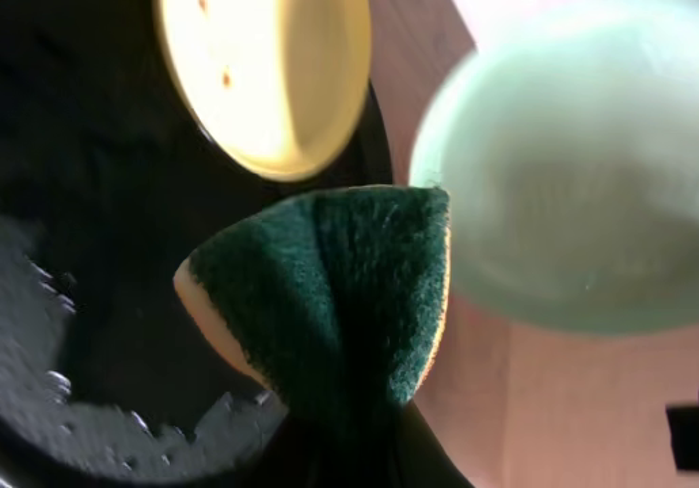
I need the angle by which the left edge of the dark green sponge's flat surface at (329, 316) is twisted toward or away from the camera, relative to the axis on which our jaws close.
away from the camera by 3°

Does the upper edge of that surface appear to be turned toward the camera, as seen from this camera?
no

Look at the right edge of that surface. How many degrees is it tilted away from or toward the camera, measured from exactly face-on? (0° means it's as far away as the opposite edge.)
toward the camera by 6°

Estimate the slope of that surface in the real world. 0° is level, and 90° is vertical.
64°

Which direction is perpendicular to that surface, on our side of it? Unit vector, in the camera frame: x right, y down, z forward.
[-0.06, -0.37, -0.93]

